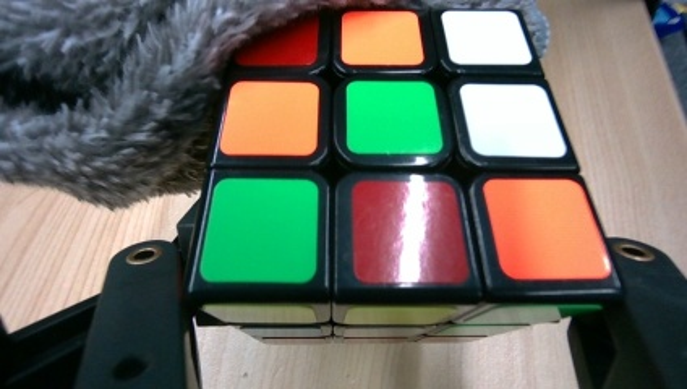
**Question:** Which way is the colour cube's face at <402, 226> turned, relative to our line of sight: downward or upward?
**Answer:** up

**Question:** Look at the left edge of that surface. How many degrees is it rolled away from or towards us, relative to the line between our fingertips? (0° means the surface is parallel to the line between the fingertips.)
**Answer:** 0°

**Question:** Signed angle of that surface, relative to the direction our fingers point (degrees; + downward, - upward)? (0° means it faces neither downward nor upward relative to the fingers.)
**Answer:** -43

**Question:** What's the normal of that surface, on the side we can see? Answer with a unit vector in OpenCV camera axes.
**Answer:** (0.00, -0.43, -0.90)

